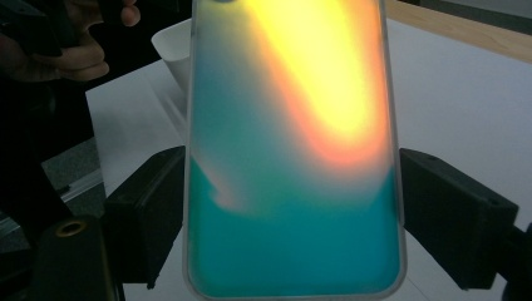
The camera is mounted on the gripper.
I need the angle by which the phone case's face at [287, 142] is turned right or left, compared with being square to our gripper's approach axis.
0 degrees

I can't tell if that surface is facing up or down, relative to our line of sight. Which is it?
Up

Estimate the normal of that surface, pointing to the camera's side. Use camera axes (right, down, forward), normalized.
x=0.01, y=-0.16, z=-0.99

